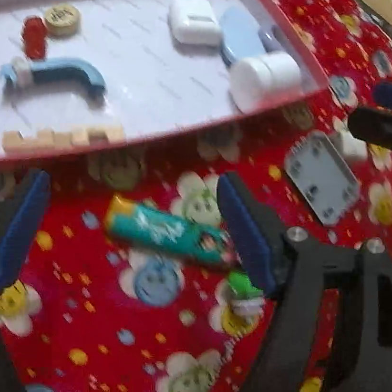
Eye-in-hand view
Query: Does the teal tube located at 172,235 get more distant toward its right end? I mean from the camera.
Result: Yes.
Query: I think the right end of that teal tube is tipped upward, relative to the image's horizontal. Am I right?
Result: No.
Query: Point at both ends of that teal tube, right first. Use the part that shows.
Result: 238,255 and 106,211
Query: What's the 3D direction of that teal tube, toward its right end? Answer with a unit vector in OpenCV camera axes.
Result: x=0.92, y=0.33, z=0.19
